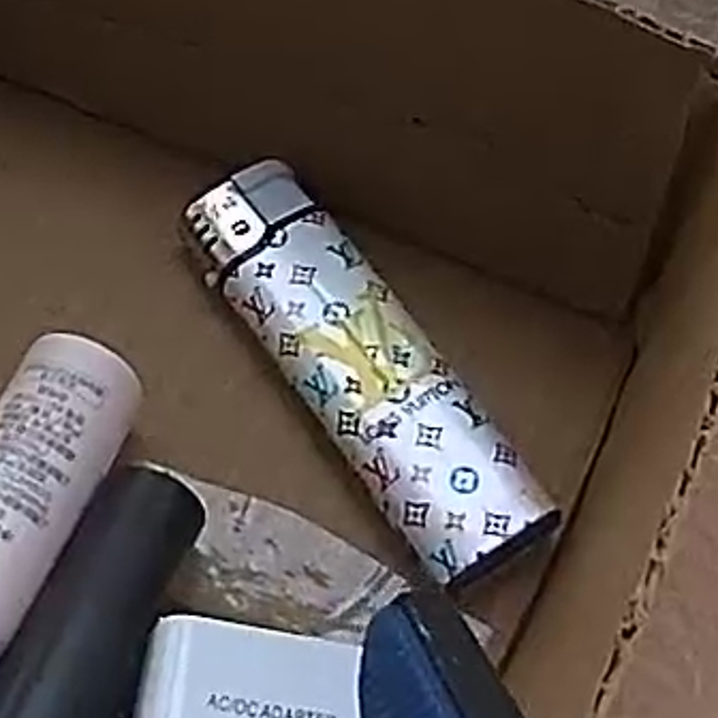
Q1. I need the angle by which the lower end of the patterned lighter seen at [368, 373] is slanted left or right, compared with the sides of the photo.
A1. right by 36°

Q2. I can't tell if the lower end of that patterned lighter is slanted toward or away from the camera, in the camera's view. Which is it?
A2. toward the camera

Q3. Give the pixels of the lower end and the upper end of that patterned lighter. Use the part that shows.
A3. [508, 570] and [223, 178]

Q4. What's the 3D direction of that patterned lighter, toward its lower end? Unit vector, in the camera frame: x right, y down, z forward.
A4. (0.55, 0.74, -0.39)

